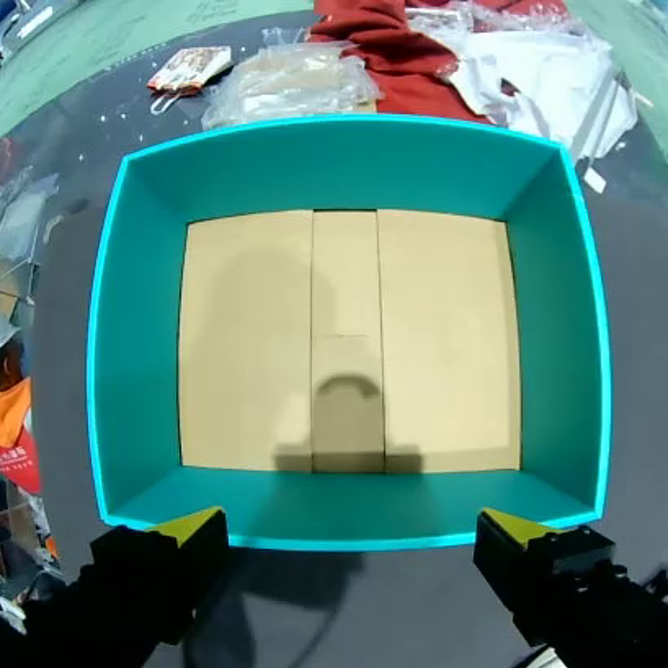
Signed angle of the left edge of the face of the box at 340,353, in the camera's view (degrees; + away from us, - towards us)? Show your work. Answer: Normal (right, down, forward): x=-0.06, y=-0.15, z=-0.99
Result: 3
